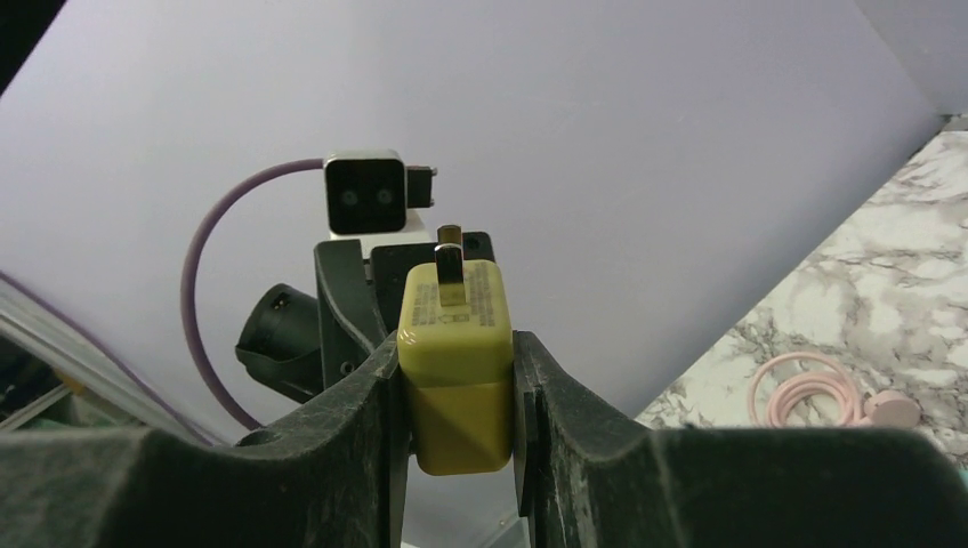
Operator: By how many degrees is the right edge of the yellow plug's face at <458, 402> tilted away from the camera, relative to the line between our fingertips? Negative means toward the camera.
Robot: 1
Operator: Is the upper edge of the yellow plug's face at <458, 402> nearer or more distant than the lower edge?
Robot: nearer
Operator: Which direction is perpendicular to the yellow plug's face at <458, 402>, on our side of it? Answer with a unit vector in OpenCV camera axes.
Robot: [0.03, 0.37, -0.93]
